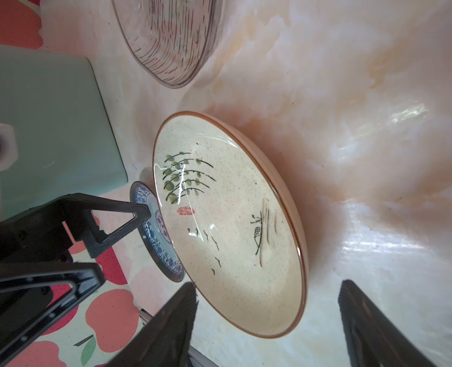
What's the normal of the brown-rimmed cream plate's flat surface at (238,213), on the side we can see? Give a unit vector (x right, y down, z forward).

[-0.73, 0.34, -0.60]

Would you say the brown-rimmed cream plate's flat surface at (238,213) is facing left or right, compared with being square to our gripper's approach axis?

left

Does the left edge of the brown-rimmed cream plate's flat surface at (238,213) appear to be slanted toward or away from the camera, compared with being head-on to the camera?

away

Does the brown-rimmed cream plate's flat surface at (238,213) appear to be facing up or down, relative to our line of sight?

down

